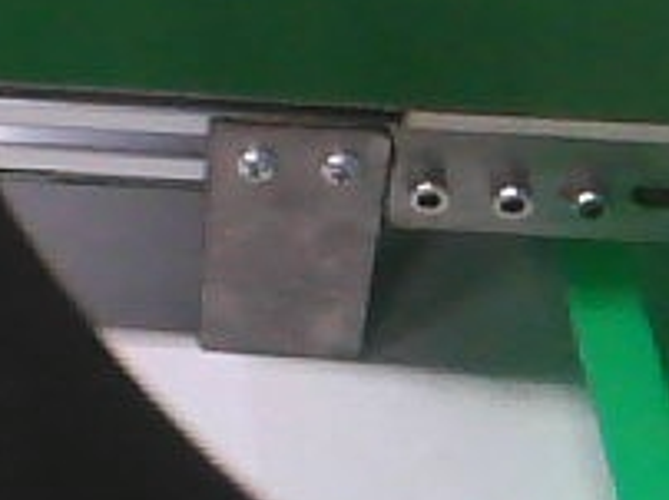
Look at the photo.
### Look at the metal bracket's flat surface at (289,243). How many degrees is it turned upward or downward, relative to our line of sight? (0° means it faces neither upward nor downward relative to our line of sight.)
down by 50°

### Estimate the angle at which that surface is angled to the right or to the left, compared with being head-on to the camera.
right by 3°

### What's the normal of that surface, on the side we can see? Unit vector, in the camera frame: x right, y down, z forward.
(0.05, 0.76, -0.65)

